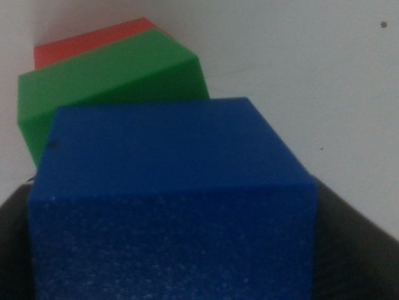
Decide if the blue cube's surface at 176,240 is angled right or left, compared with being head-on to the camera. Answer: Right
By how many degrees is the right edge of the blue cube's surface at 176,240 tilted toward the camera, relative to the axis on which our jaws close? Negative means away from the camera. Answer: -12
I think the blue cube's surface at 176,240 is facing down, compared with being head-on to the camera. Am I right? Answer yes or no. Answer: Yes
